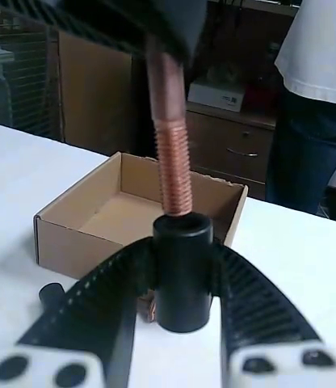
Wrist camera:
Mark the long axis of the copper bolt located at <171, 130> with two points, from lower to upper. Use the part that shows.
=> <180, 215> and <160, 35>
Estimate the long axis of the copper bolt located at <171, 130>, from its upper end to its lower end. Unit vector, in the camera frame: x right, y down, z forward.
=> [0.11, 0.92, 0.36]
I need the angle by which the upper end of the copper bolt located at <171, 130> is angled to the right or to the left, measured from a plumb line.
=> left by 14 degrees
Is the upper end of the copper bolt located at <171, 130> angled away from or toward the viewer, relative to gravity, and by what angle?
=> away by 7 degrees
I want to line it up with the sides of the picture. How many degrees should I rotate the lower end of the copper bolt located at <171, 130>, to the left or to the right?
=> turn it left by 6 degrees
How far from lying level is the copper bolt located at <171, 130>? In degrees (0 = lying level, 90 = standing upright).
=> 74 degrees
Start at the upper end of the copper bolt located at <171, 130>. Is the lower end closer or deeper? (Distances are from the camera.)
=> deeper
